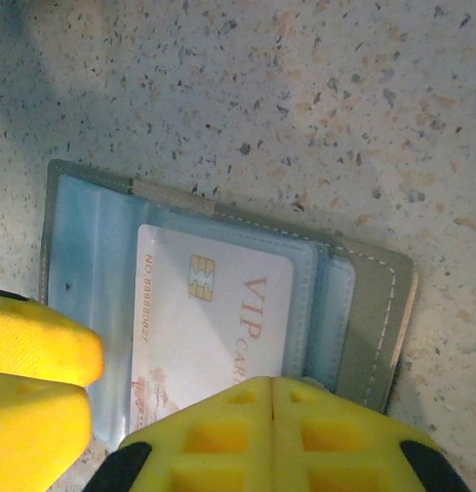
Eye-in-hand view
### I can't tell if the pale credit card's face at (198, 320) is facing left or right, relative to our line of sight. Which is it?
Left

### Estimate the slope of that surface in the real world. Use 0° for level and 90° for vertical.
4°

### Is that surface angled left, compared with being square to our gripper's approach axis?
Yes

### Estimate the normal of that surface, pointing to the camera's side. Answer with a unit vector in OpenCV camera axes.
(-0.63, 0.06, -0.77)

